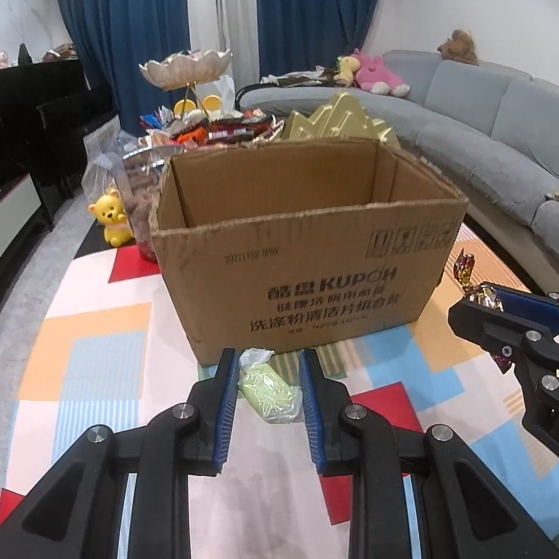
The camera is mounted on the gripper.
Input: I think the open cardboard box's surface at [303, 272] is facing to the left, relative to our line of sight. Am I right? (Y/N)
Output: N
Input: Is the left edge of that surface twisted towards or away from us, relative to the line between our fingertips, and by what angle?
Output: towards by 11°
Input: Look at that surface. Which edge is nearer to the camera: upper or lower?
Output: upper
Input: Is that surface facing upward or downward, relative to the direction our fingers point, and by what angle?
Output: down by 30°
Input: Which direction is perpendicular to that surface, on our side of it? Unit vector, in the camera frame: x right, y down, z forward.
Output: (0.22, 0.69, -0.69)
